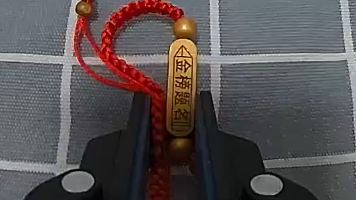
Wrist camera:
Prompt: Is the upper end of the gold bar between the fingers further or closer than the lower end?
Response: Further.

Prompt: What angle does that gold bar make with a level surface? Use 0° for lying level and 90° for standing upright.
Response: 3 degrees.

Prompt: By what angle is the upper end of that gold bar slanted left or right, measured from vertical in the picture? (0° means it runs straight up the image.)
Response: 2 degrees right.

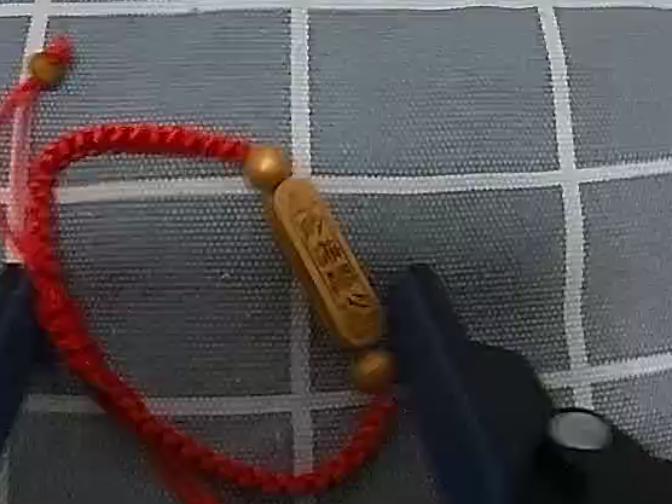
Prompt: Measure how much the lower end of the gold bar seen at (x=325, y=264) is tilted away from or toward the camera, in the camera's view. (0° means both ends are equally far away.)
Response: 3 degrees toward.

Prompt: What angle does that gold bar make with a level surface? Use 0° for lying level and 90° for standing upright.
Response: 4 degrees.

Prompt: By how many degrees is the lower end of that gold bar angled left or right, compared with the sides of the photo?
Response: 28 degrees right.

